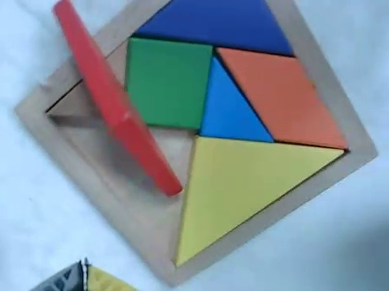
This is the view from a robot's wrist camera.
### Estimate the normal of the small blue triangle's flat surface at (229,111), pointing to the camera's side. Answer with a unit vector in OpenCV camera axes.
(0.18, 0.27, -0.95)

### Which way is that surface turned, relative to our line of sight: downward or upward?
Down.

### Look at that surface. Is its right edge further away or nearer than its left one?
Further away.

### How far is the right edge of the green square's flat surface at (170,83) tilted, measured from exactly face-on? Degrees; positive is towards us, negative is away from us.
-6

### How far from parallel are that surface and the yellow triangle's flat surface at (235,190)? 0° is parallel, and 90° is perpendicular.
3 degrees.

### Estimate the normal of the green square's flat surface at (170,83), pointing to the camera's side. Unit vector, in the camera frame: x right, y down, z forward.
(0.16, 0.18, -0.97)

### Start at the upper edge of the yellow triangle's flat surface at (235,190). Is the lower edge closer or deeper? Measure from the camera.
Deeper.

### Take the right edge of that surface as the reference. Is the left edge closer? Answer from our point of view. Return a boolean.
True

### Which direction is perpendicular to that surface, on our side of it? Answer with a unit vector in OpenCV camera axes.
(0.13, 0.22, -0.97)

